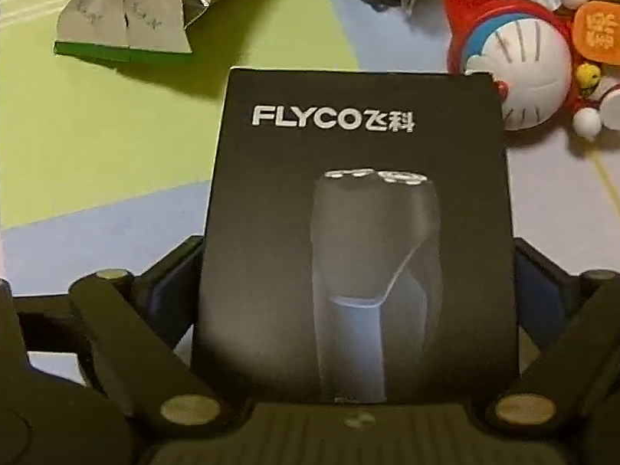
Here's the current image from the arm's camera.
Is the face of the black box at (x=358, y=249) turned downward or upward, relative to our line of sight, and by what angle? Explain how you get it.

Normal (right, down, forward): x=-0.06, y=-0.30, z=-0.95
Result: 16° upward

